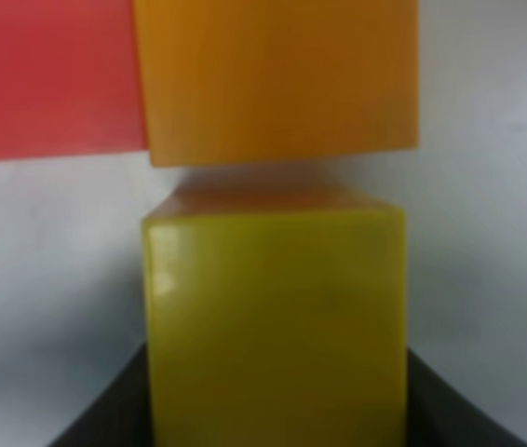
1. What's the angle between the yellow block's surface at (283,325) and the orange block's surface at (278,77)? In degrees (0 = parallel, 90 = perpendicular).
3°
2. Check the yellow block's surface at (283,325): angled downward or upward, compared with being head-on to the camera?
Down
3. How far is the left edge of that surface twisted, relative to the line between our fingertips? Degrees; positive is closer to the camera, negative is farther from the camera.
-2
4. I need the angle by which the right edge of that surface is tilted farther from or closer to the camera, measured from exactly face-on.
4° farther
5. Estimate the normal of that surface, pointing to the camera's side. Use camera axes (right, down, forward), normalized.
[0.04, 0.20, -0.98]
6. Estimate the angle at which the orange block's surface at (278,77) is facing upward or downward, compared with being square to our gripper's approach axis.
14° up
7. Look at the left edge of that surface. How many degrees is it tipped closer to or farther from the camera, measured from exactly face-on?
4° closer
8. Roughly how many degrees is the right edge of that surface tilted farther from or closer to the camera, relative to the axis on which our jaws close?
1° closer
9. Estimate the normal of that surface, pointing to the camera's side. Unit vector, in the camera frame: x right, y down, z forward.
[0.05, 0.16, -0.99]
